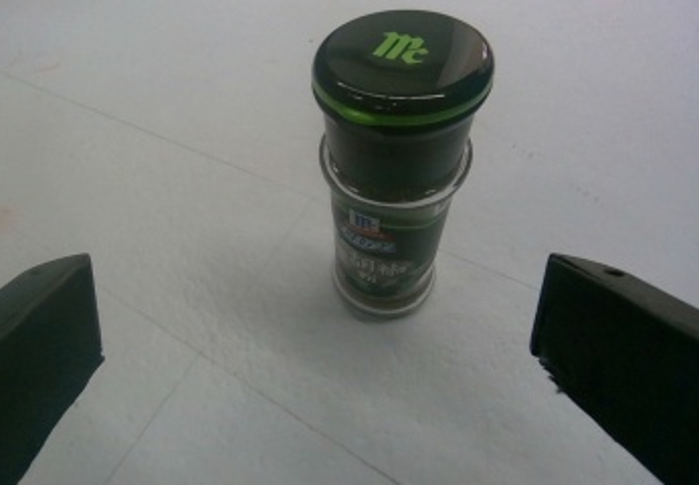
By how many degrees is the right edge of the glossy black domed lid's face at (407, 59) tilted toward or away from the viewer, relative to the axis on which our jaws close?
8° toward

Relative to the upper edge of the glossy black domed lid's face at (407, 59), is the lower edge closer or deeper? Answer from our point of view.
closer

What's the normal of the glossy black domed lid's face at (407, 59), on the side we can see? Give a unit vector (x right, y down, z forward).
x=0.02, y=-0.54, z=-0.84

